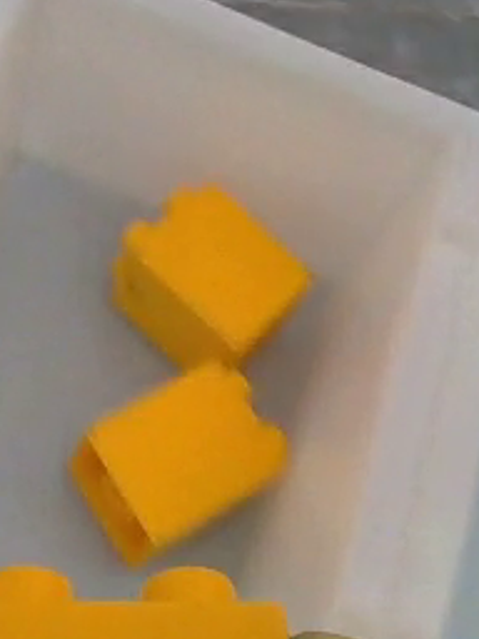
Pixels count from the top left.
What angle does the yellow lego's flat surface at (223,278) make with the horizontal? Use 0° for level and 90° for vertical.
2 degrees.
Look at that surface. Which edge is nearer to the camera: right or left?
Left.
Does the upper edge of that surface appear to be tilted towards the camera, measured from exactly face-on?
No.
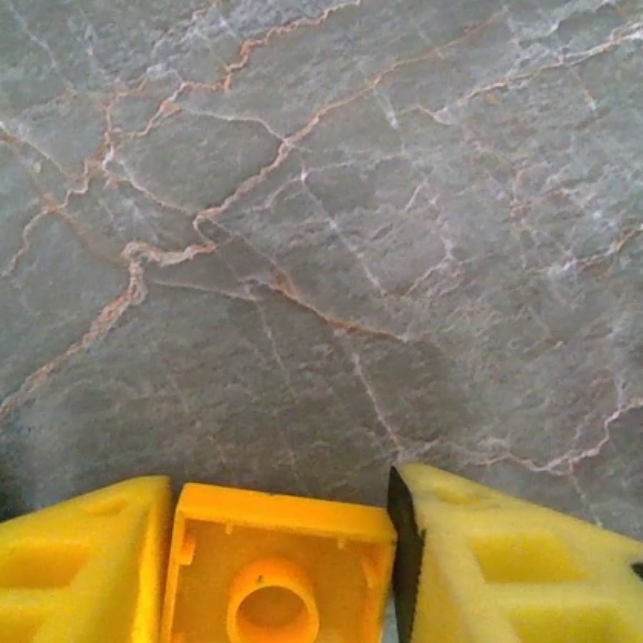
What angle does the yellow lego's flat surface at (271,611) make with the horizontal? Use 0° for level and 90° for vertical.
2 degrees.
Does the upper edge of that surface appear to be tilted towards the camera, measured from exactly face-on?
Yes.
